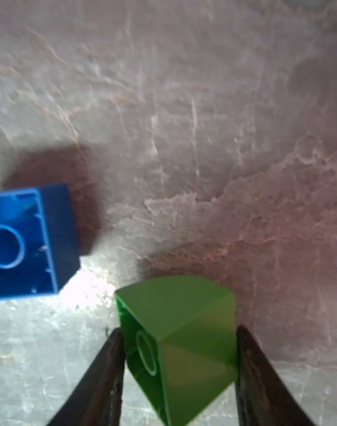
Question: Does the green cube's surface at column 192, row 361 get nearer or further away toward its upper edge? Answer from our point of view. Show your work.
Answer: Normal (right, down, forward): [0.57, 0.12, -0.81]
Result: Nearer

